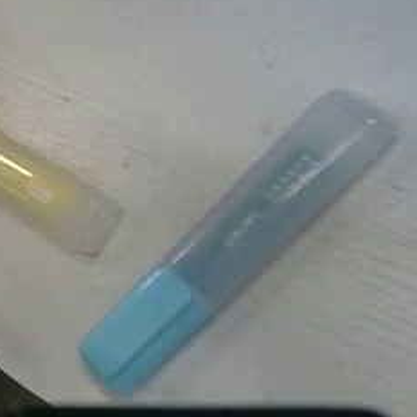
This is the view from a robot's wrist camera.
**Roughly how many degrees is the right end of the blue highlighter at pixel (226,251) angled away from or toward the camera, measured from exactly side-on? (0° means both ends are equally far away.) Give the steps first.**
Ends: right (377,106); left (93,377)
Axis, left to right (right, down, forward): [0.68, -0.73, 0.03]
Result: 0 degrees

